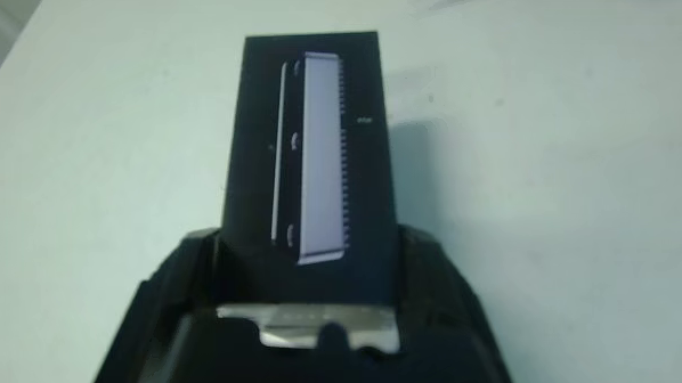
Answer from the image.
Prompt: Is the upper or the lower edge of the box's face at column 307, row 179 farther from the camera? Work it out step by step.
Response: Normal (right, down, forward): [0.02, -0.53, -0.85]
Result: The upper edge

